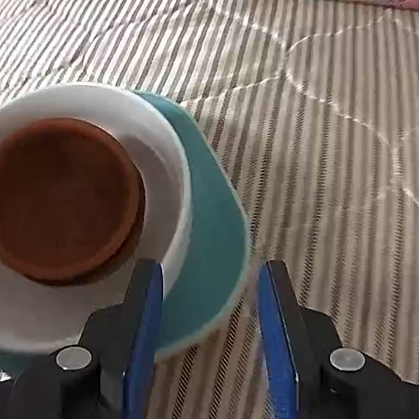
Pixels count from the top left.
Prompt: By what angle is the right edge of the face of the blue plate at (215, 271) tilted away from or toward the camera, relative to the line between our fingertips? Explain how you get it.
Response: Normal (right, down, forward): [-0.03, -0.35, -0.93]
Line between the fingertips: [1.00, 0.00, 0.00]
Result: toward the camera by 2°

